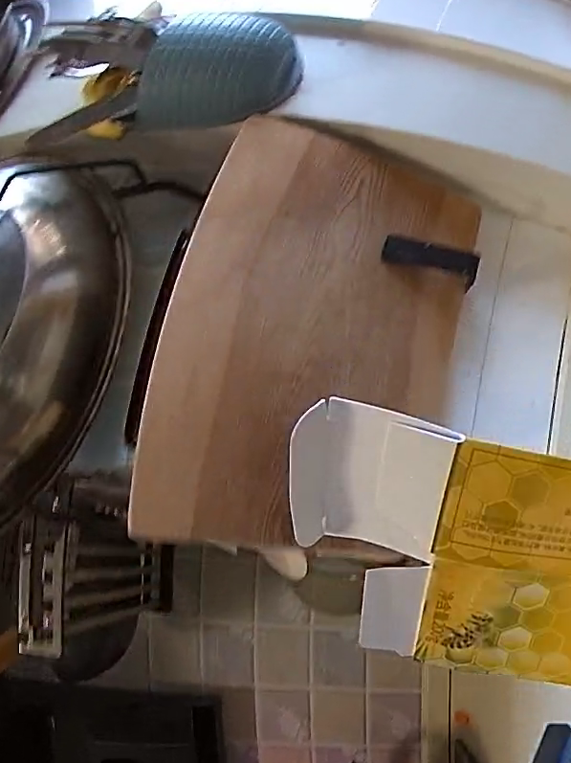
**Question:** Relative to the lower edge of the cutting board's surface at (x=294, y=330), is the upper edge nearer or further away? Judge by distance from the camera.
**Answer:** Further away

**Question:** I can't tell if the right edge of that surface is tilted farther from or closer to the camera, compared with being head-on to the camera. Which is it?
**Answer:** Farther

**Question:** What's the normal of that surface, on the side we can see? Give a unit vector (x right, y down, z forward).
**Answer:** [0.30, -0.17, -0.94]

